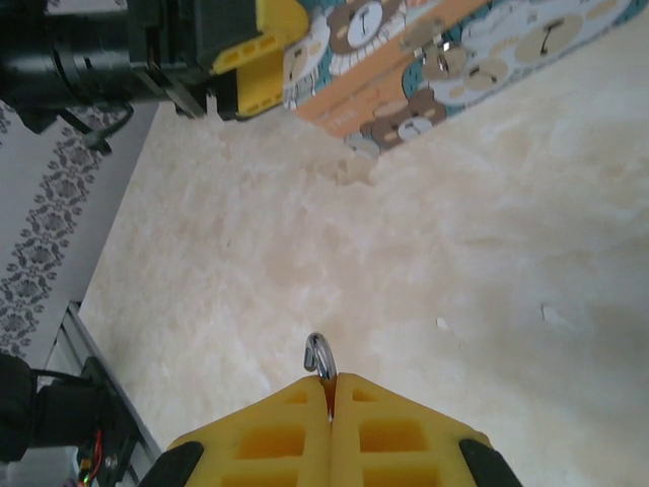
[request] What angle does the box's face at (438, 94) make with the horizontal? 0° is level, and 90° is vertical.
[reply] 86 degrees
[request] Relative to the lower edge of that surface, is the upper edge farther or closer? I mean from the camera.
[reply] closer
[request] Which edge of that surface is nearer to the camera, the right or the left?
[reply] left
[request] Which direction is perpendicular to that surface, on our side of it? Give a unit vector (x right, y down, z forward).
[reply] [0.07, 0.93, -0.36]
